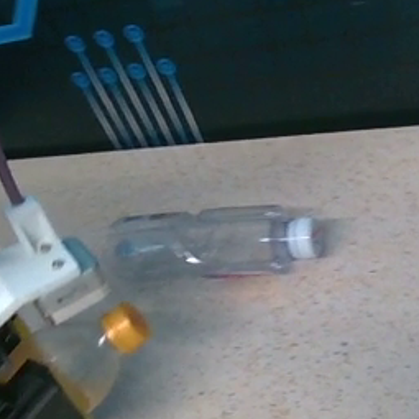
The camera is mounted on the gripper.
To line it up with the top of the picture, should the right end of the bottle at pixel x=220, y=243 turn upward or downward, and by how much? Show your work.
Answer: Ends: right x=324, y=240; left x=112, y=246
Result: Turn it downward by 2°
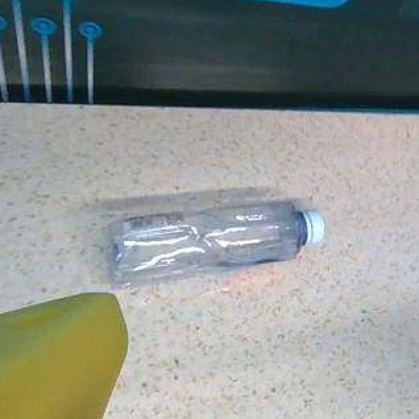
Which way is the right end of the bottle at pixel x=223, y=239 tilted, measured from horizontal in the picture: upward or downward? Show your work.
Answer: Ends: right x=323, y=223; left x=111, y=256
Result: Upward
